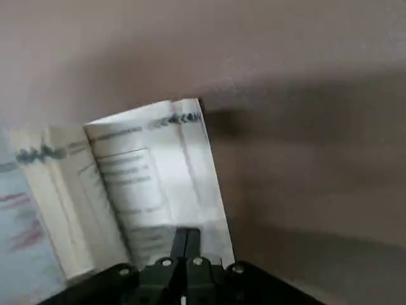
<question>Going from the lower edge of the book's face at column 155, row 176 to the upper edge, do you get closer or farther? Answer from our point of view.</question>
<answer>Closer</answer>
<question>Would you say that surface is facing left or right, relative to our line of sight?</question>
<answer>Left</answer>
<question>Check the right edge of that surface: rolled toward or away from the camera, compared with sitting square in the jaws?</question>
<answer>Toward</answer>
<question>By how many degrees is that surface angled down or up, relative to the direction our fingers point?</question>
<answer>Down by 4°</answer>
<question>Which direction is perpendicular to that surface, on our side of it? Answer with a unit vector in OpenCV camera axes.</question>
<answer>[-0.18, 0.18, -0.97]</answer>
